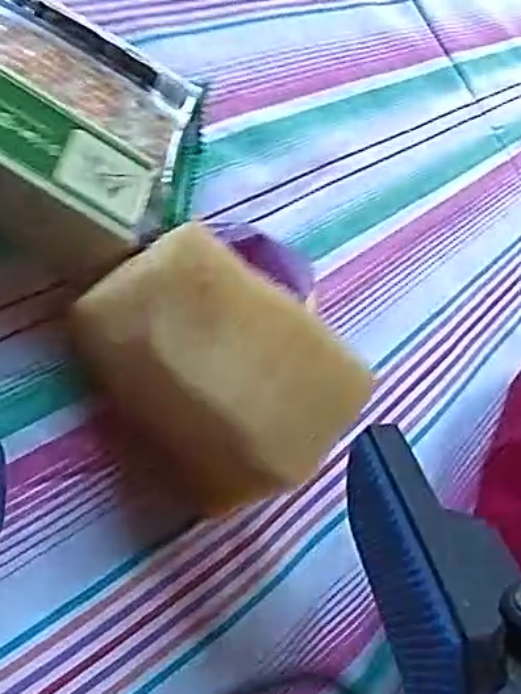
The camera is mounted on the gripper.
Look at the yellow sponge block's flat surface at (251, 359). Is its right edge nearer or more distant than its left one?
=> more distant
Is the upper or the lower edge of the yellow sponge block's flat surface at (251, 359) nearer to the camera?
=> lower
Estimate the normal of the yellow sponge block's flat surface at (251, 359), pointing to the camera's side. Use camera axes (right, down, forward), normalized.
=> (0.40, -0.22, -0.89)
